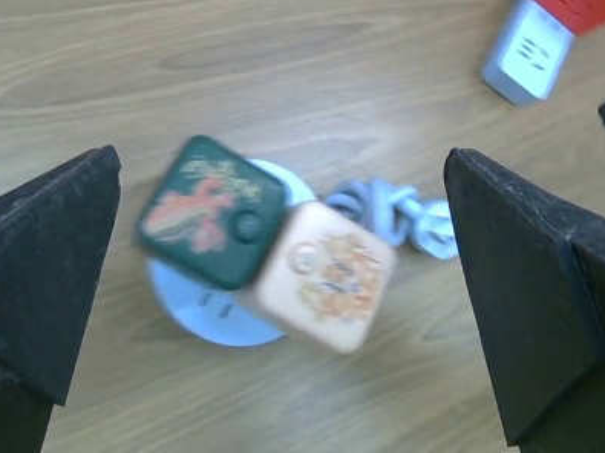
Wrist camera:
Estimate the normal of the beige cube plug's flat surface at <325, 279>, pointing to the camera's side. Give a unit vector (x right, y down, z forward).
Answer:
x=0.31, y=-0.09, z=-0.95
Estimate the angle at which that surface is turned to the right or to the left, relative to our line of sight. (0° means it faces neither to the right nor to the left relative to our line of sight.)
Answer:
20° right.
